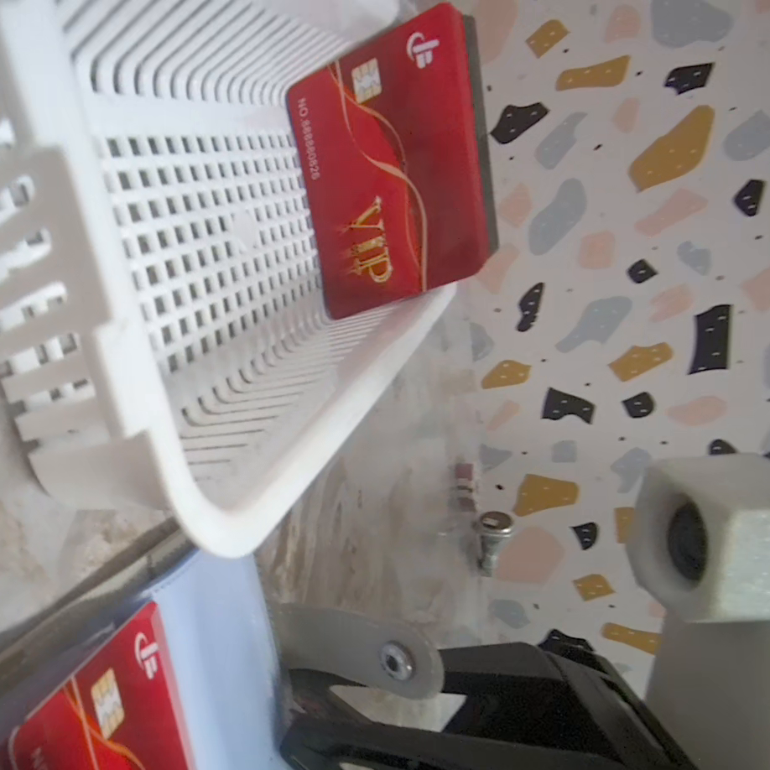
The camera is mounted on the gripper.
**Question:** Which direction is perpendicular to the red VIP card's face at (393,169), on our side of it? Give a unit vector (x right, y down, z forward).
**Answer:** x=0.02, y=0.24, z=-0.97

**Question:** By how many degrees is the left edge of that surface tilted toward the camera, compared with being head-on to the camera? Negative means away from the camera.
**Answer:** 1

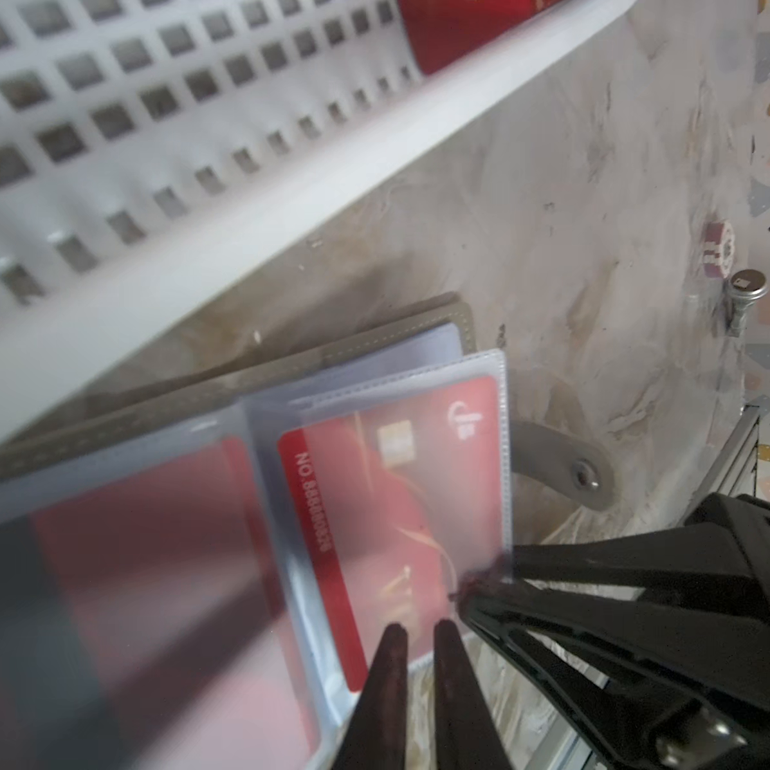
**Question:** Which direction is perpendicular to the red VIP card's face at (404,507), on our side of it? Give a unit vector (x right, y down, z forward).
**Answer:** x=0.28, y=0.24, z=-0.93

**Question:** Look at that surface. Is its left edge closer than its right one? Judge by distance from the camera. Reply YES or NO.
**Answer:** YES

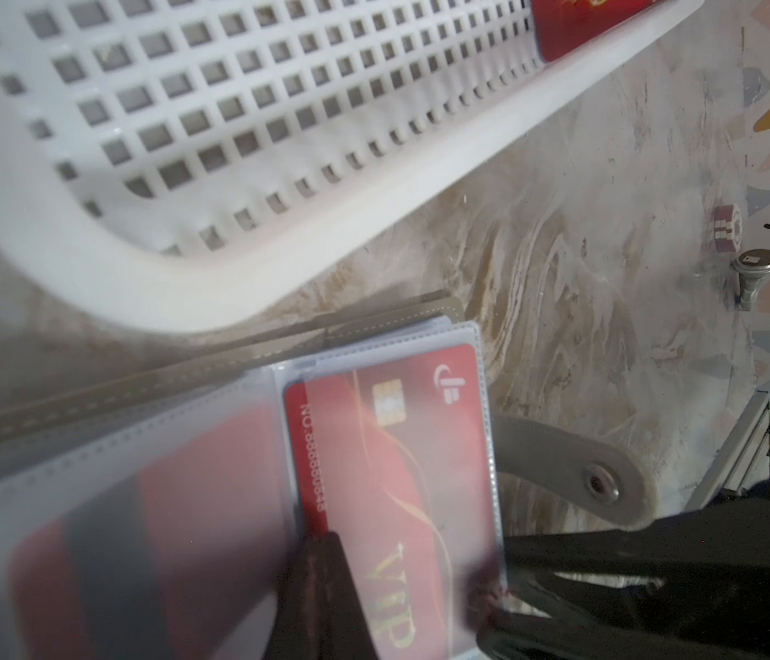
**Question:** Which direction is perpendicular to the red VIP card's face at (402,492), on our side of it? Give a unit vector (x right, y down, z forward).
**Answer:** x=0.50, y=-0.03, z=-0.87

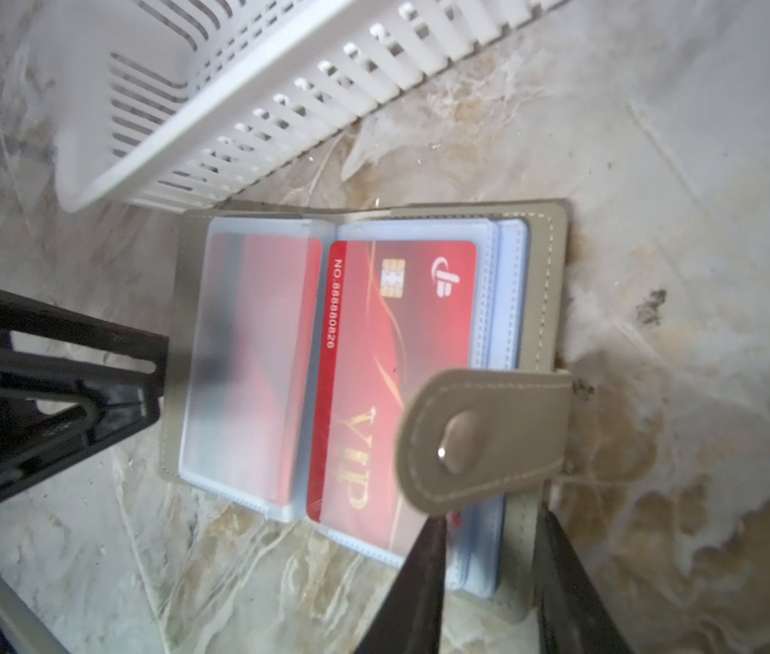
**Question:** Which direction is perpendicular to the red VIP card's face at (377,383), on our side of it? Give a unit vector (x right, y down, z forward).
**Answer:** x=-0.63, y=-0.05, z=-0.77

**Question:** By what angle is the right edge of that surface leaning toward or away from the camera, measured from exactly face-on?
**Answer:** toward by 40°

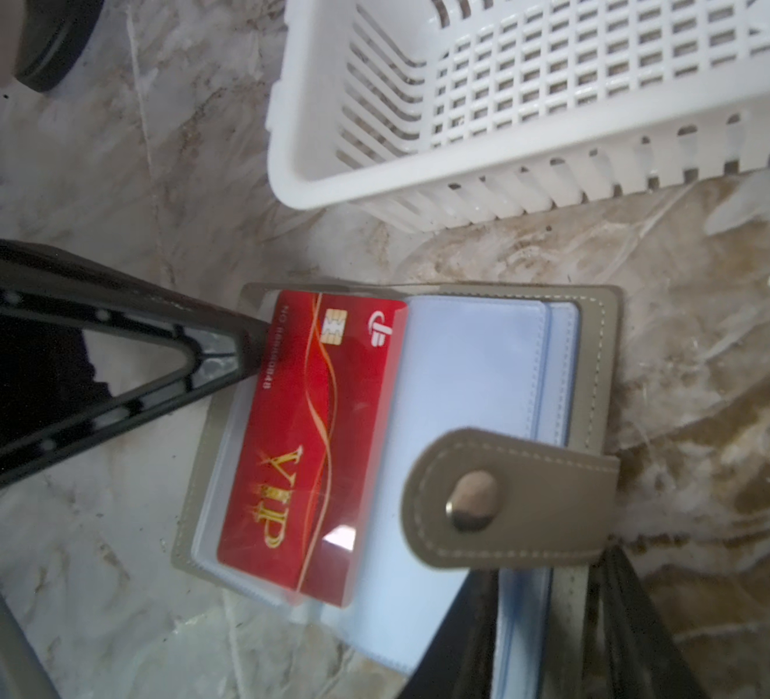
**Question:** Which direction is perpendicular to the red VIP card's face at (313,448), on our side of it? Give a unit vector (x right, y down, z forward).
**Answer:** x=-0.65, y=-0.17, z=-0.75

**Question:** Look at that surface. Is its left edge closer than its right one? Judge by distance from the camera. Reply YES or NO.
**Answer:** NO

